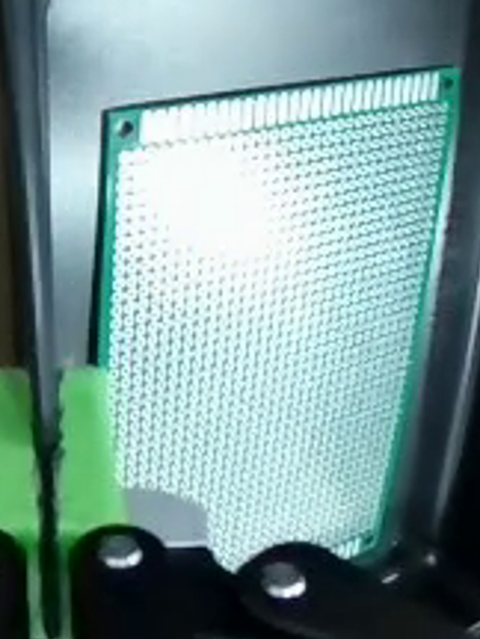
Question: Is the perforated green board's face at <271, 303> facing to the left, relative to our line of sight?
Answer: no

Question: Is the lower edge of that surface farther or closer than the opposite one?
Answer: farther

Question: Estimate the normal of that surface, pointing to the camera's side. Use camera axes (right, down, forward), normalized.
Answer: x=0.52, y=0.46, z=-0.72

